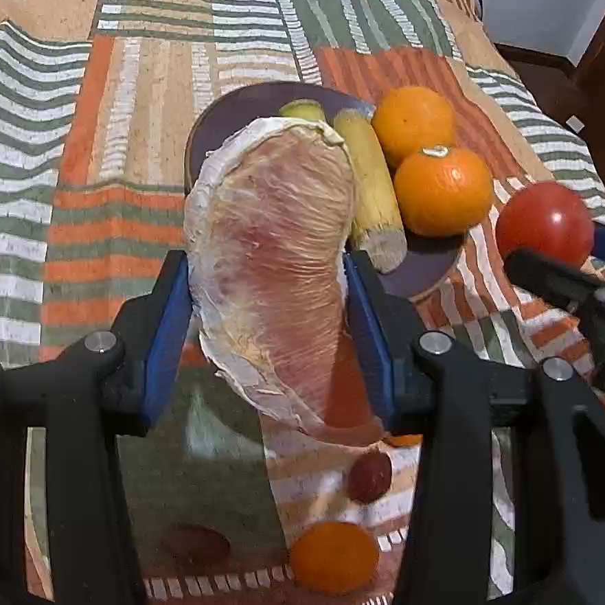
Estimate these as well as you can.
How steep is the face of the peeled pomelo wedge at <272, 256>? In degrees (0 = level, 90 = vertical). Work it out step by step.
Normal (right, down, forward): (-0.02, 0.47, -0.88)
Up: (0.26, -0.35, -0.90)
Result: 51°

